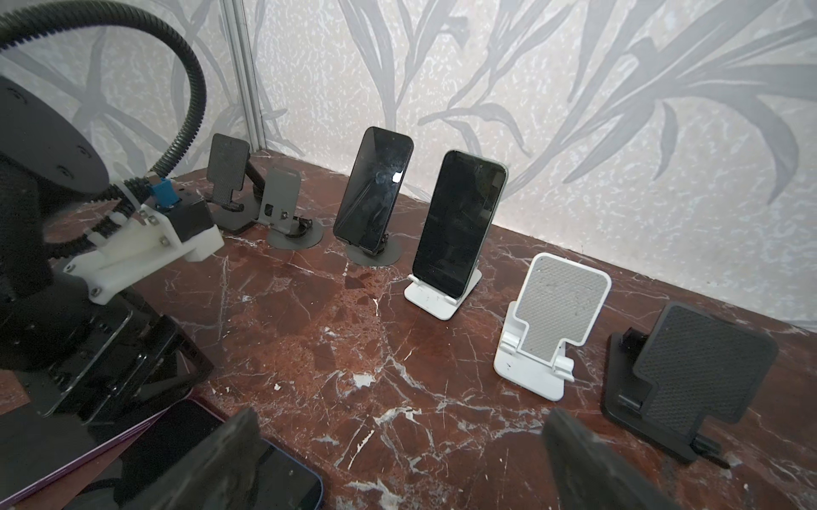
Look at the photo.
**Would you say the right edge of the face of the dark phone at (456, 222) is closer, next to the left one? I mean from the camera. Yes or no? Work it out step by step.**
Normal (right, down, forward): [-0.49, 0.18, -0.86]
Result: yes

